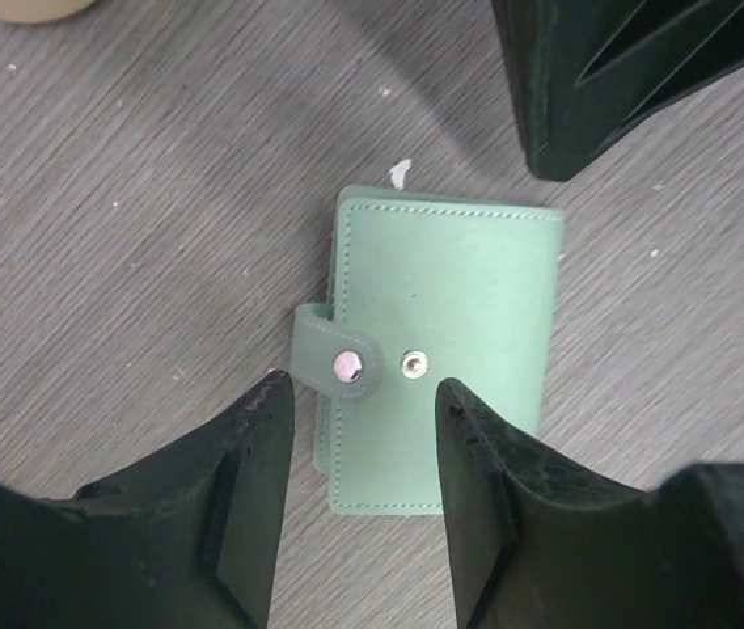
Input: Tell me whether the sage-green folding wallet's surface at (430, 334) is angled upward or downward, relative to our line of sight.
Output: Downward.
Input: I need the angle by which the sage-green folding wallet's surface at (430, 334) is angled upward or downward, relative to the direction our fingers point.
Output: 40° upward.
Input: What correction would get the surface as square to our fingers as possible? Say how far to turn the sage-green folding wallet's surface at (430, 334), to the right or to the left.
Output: Turn it 8° to the left.
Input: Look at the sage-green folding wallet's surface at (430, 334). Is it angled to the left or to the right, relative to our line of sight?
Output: To the right.
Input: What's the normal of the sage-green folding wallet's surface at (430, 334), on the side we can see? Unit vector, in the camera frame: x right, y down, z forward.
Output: [0.11, 0.17, -0.98]
